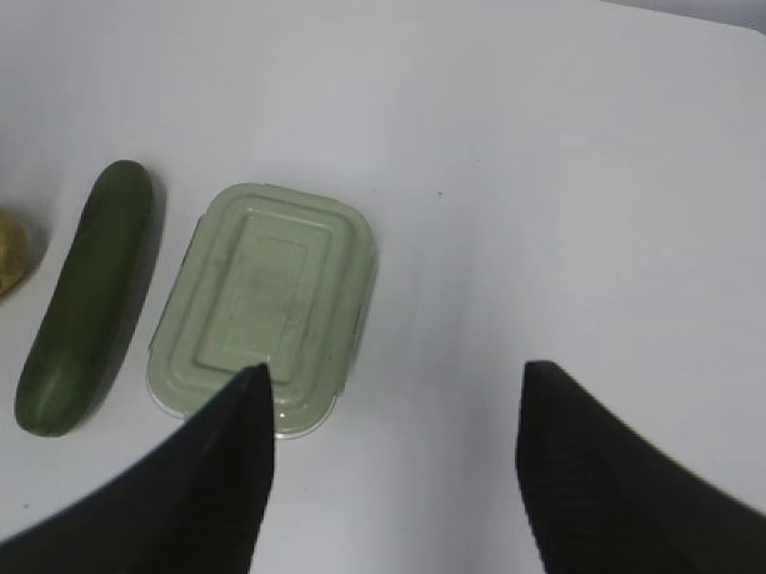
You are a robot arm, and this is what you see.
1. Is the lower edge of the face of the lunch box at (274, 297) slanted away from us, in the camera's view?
no
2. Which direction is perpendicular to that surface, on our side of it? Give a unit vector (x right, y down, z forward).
(0.09, -0.36, -0.93)
